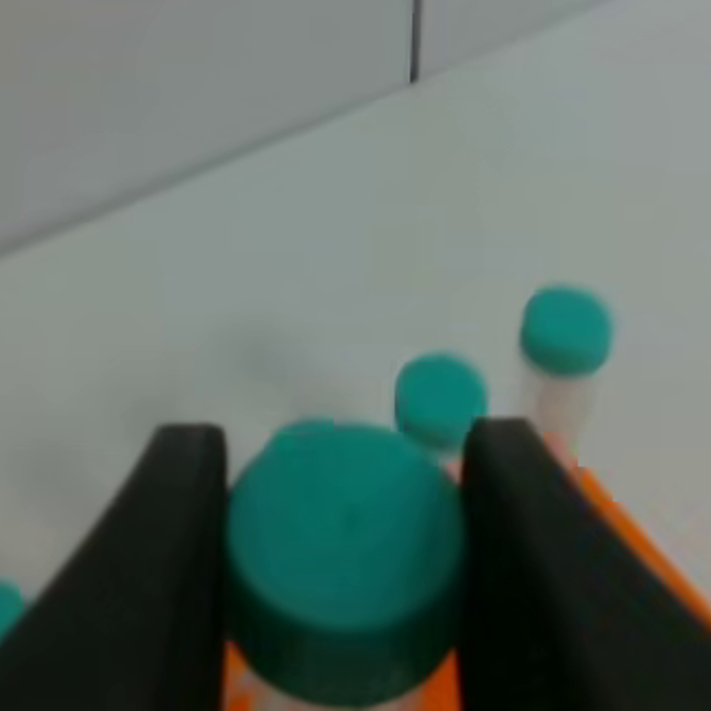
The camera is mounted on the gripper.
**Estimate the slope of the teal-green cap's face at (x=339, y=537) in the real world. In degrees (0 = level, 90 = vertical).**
7 degrees.

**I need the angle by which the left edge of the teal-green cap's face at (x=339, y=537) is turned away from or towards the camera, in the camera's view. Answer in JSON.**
{"direction": "towards", "degrees": 3}

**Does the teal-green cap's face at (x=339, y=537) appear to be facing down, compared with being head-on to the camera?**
Nope.

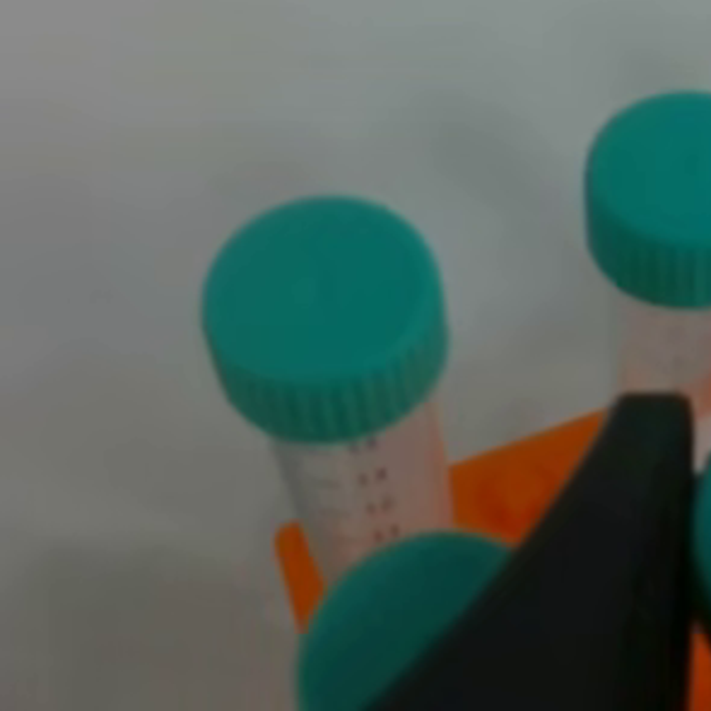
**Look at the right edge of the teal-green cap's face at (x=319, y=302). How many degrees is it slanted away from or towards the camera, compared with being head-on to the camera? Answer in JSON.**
{"direction": "towards", "degrees": 8}

